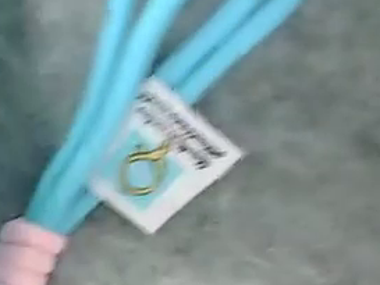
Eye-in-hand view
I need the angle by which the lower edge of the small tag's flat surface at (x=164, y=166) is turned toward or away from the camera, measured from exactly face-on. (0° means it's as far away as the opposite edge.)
Away from the camera by 11°
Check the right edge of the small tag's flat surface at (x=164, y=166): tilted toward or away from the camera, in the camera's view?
Away from the camera
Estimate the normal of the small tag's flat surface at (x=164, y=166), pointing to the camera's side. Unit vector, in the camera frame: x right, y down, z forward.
(0.22, 0.15, -0.97)
